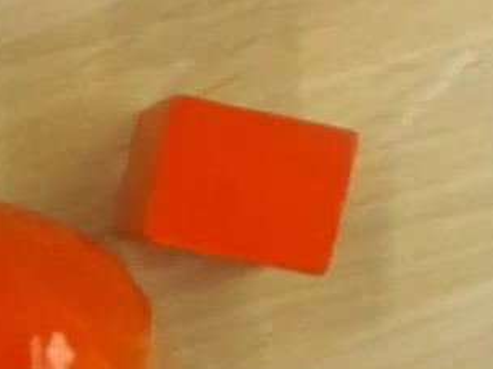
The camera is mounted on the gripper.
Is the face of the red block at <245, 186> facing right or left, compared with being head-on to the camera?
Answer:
right
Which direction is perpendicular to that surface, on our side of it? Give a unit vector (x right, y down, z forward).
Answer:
x=0.24, y=0.01, z=-0.97
